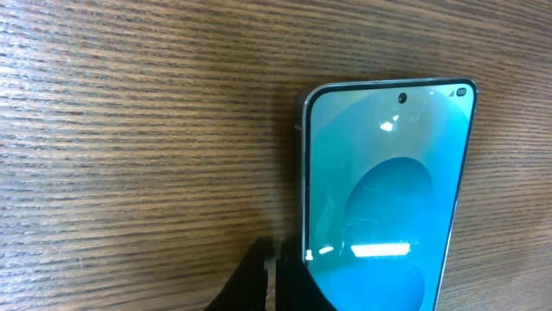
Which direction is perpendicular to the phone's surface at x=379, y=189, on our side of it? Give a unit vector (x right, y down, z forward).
[0.32, 0.28, -0.91]

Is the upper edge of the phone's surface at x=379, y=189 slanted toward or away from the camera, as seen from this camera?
toward the camera

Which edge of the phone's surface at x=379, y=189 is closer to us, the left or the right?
the left edge

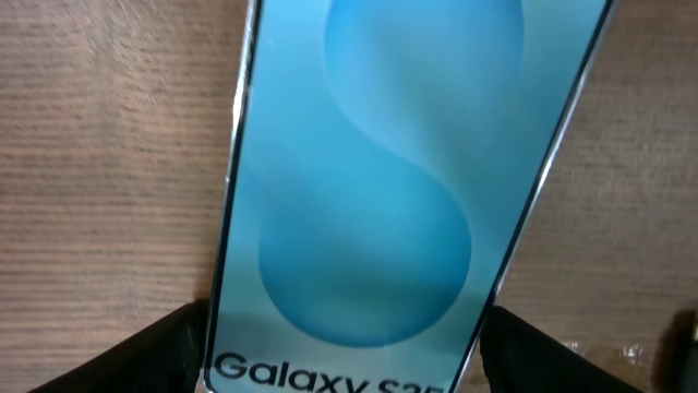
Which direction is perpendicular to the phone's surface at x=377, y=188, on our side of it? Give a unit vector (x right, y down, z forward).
[0.06, 0.27, -0.96]

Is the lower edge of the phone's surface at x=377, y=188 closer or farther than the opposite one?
farther

